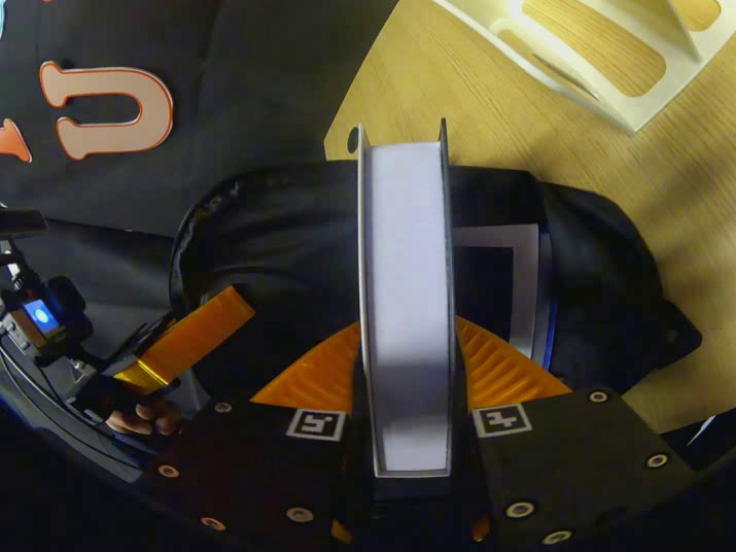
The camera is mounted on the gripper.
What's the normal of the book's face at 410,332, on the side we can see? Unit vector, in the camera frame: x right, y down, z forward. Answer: [-0.17, -0.02, -0.98]
